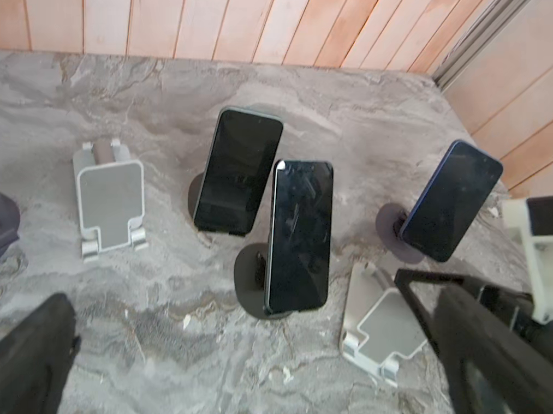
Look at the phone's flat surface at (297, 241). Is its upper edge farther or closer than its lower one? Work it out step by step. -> Normal (right, down, forward): (0.42, 0.19, -0.89)
Result: Closer.
